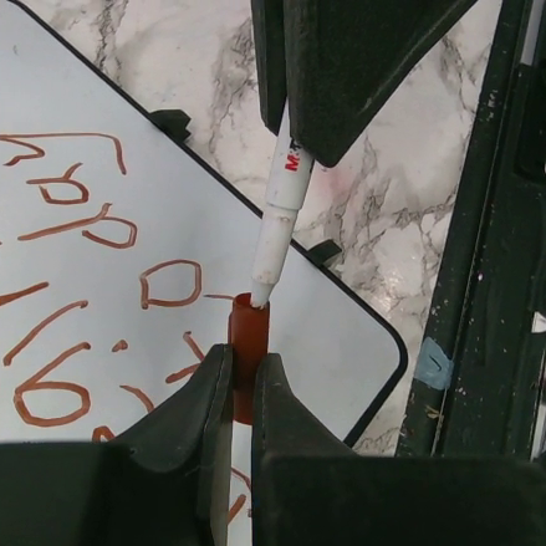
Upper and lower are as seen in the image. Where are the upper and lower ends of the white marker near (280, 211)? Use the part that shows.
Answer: (300, 106) and (261, 308)
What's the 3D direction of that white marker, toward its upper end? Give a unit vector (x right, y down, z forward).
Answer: (0.18, -0.90, -0.40)
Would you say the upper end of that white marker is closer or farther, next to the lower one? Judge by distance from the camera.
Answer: Closer.
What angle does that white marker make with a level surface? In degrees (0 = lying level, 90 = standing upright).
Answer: 42 degrees.
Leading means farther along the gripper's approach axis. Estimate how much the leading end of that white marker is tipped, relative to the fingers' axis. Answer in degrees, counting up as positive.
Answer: 67
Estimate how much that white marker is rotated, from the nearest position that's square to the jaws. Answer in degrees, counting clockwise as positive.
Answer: 11
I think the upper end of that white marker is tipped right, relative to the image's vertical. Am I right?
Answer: Yep.
